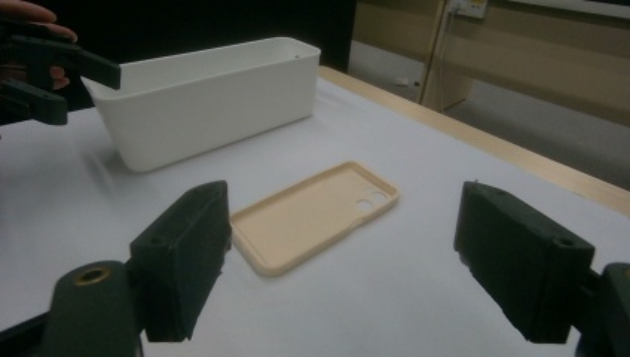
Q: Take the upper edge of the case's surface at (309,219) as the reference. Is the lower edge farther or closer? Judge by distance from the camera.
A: Closer.
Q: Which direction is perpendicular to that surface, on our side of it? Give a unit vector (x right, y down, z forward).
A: (0.03, -0.79, -0.62)
